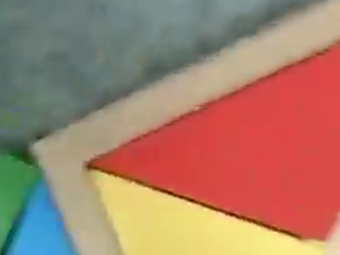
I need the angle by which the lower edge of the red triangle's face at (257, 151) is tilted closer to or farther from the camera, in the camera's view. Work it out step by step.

Normal (right, down, forward): [0.36, 0.07, -0.93]
Result: 8° farther from the camera

